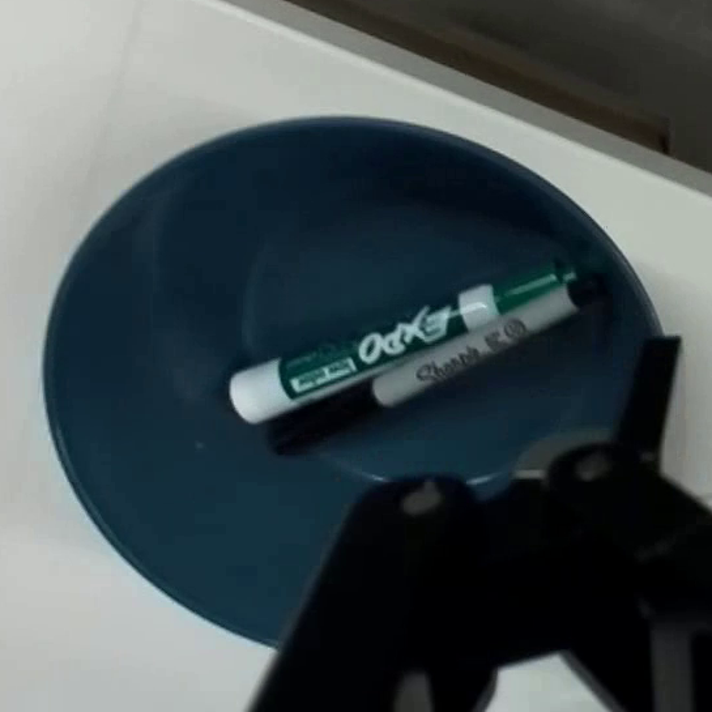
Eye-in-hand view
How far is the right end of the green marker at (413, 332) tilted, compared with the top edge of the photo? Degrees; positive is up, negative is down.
22

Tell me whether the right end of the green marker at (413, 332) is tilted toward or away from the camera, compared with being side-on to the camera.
Toward

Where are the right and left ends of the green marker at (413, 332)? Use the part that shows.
(573, 267) and (233, 406)

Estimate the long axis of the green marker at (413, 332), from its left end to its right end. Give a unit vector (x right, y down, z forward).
[0.84, -0.36, -0.41]

